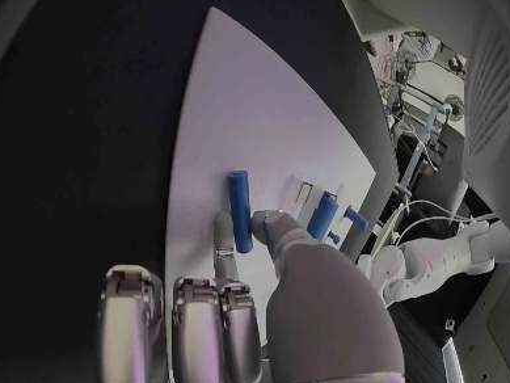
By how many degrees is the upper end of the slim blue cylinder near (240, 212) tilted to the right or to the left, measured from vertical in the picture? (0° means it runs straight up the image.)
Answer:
6 degrees to the left
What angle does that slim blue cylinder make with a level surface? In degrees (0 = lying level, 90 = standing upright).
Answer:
11 degrees
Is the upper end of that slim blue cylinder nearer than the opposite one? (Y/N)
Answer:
Y
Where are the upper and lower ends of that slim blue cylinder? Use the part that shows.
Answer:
(236, 170) and (245, 252)
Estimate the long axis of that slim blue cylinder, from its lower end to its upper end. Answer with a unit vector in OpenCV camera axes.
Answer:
x=-0.09, y=-0.95, z=-0.30
